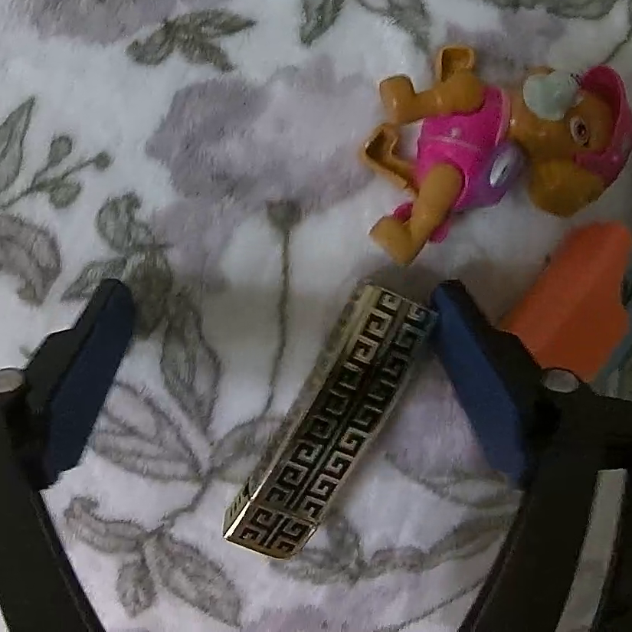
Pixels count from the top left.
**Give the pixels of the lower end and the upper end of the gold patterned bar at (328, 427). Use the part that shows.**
(250, 553) and (397, 293)

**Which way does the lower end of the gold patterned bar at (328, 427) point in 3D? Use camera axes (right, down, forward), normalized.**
[-0.44, 0.90, 0.03]

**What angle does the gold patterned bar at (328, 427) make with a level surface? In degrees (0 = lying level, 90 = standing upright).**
1 deg

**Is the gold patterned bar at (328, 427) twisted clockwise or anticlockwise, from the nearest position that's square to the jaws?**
clockwise

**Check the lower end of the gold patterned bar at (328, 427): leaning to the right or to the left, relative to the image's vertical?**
to the left

